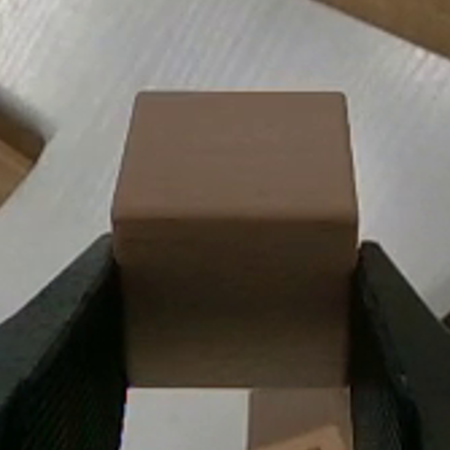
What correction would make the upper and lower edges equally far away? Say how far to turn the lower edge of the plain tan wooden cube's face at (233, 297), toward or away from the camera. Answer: Turn it toward the camera by 44 degrees.
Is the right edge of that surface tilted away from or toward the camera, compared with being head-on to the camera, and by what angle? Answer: Toward the camera by 3 degrees.
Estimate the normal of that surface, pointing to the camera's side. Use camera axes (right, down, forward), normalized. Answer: (-0.05, 0.65, -0.76)
